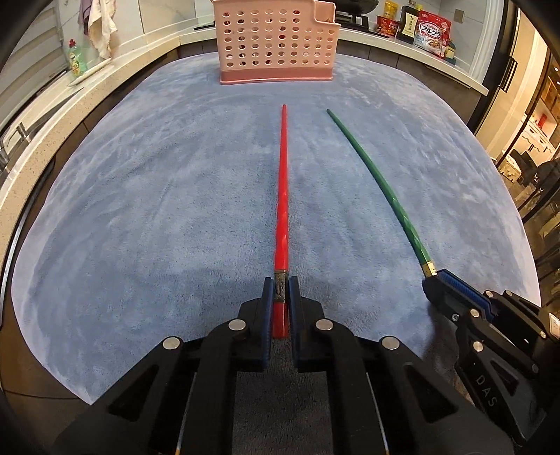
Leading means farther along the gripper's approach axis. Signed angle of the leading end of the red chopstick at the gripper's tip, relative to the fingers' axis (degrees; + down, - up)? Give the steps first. Ends: upper (x=284, y=104); lower (x=279, y=338)
Axis, lower to upper (right, down, forward): (0.02, -0.86, 0.51)
Fingers: (-0.01, -0.27, 0.96)
Result: -44
